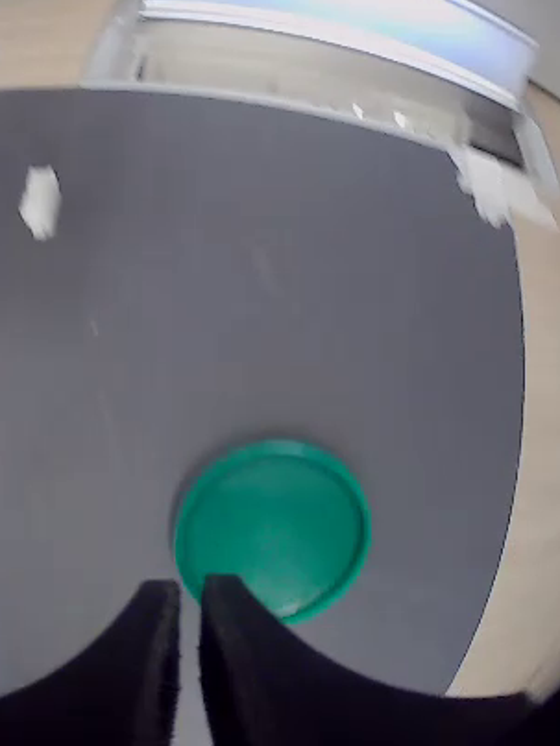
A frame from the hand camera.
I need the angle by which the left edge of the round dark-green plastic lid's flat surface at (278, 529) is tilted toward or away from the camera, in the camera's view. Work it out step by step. Normal (right, down, forward): (0.16, -0.18, -0.97)
Result: toward the camera by 10°
